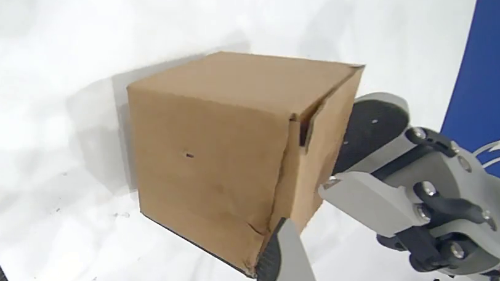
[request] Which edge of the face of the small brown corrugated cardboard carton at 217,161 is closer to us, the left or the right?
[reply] The right edge
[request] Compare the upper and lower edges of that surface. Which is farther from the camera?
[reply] The lower edge
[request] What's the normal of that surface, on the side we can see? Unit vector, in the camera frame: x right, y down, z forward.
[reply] [-0.41, 0.34, -0.85]
